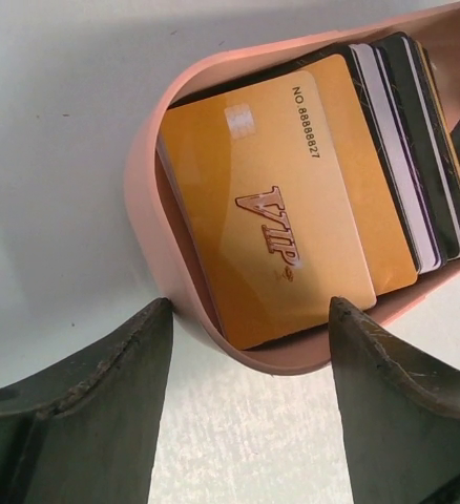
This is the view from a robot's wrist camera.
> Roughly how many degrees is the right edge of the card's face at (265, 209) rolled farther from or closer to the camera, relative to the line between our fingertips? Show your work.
Normal (right, down, forward): (0.04, 0.07, -1.00)
Line between the fingertips: (1.00, -0.01, -0.06)
Result: 5 degrees farther from the camera
